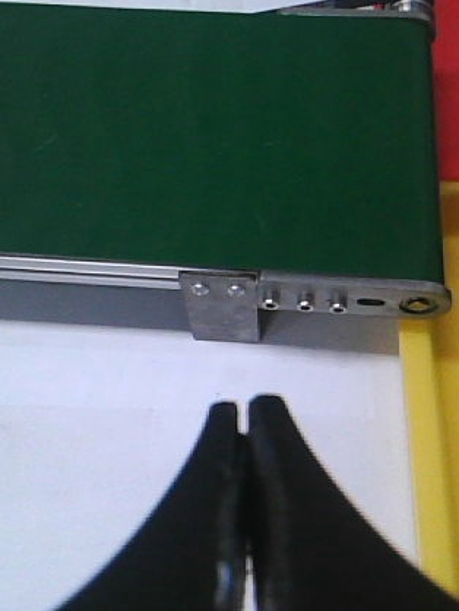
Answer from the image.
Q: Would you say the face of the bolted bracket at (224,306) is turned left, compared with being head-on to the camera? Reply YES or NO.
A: YES
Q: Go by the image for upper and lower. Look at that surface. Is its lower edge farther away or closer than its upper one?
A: farther away
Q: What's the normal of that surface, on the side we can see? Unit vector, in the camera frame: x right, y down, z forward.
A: [-0.11, 0.89, -0.43]
